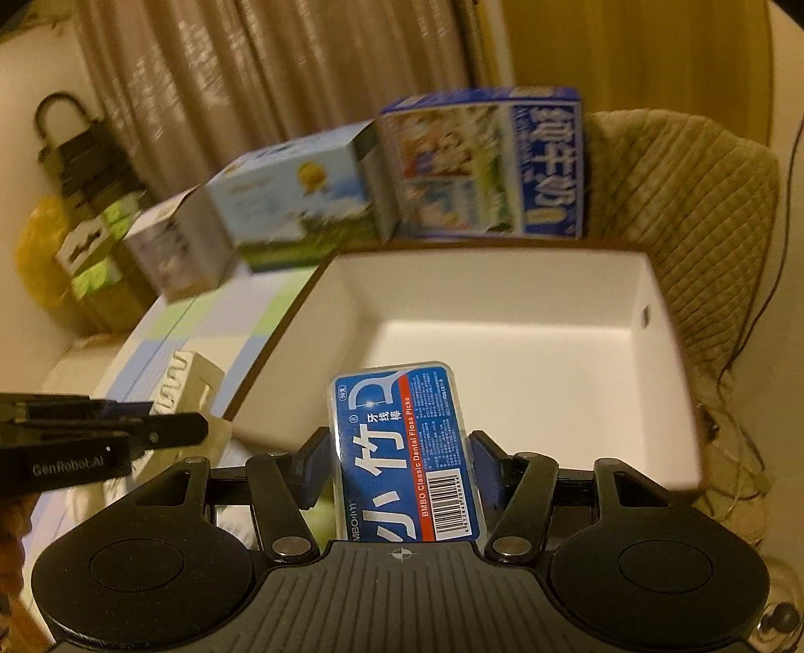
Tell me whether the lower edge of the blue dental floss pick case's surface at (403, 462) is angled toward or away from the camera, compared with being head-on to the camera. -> Toward
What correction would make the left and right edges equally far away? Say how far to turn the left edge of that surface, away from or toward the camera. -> Turn it 5° toward the camera
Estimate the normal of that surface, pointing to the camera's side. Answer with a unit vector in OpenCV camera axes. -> x=-0.09, y=-0.63, z=-0.77
